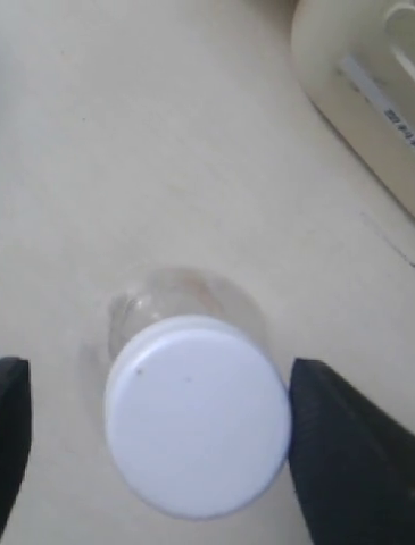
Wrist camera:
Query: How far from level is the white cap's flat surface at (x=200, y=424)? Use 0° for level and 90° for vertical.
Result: 2°.
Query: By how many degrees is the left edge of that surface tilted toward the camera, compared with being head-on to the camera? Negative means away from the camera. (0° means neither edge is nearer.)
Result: 5
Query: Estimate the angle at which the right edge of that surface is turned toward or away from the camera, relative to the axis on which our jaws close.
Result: 0°.
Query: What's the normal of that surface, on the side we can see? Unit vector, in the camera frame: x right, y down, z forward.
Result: x=0.10, y=0.00, z=-0.99
